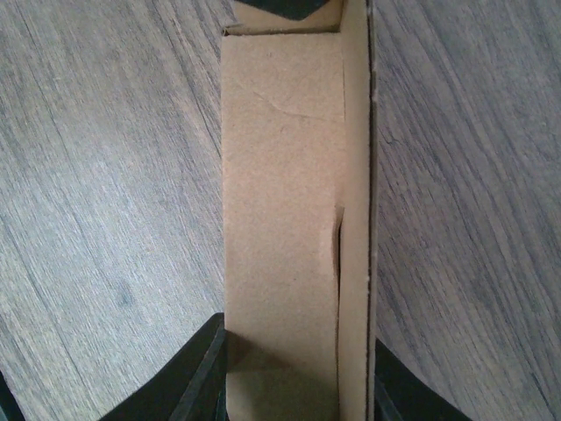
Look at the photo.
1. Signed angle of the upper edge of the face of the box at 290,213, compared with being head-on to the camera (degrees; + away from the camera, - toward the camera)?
2
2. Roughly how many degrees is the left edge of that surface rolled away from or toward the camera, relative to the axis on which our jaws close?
away from the camera by 1 degree
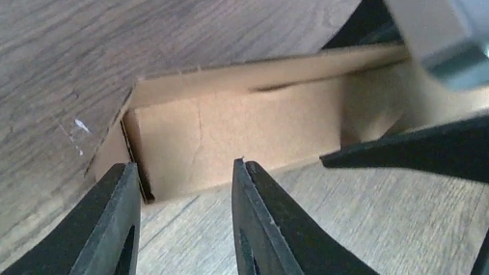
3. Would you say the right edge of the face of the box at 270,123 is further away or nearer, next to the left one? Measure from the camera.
further away
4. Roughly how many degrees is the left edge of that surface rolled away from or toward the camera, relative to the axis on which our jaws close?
toward the camera by 18 degrees
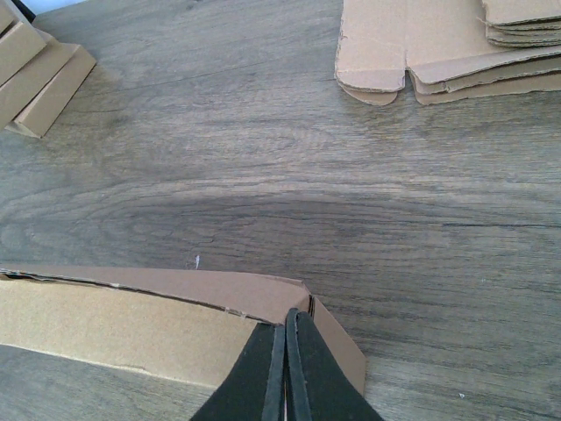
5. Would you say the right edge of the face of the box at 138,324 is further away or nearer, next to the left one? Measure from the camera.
nearer
